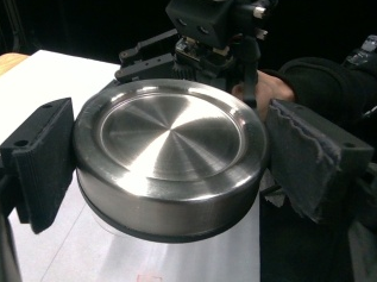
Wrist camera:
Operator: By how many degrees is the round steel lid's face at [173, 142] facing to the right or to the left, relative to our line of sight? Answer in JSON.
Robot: {"direction": "right", "degrees": 4}
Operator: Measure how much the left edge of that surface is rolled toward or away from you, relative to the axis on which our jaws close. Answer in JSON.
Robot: {"direction": "none", "degrees": 0}
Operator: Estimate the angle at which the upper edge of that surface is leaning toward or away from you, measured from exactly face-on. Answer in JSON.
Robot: {"direction": "away", "degrees": 45}
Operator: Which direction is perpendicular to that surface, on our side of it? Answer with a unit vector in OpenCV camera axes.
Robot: [0.10, -0.70, -0.70]
